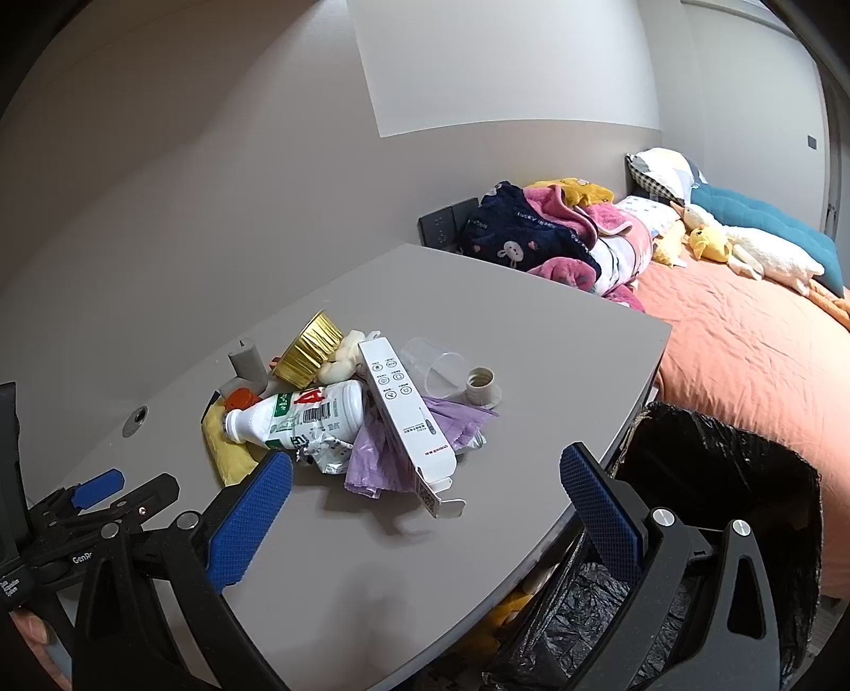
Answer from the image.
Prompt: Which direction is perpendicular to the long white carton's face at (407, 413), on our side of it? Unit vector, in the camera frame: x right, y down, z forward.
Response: (-0.05, -0.80, -0.60)

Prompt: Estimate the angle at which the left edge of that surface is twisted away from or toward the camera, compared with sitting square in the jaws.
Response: 3° away from the camera.

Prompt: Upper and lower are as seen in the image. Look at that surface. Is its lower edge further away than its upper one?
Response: Nope.

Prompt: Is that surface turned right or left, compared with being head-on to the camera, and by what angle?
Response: 7° left.

